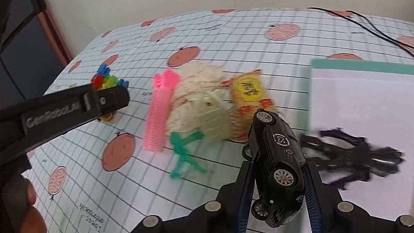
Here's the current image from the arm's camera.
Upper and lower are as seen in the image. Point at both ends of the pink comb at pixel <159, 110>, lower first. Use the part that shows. <153, 152> and <168, 68>
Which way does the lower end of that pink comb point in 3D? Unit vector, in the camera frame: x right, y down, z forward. x=-0.09, y=0.93, z=-0.35
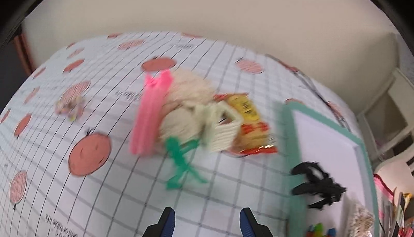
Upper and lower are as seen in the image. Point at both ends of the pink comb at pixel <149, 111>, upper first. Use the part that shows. <162, 68> and <140, 155>
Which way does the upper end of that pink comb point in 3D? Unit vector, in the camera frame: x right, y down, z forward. x=0.11, y=-0.90, z=0.42
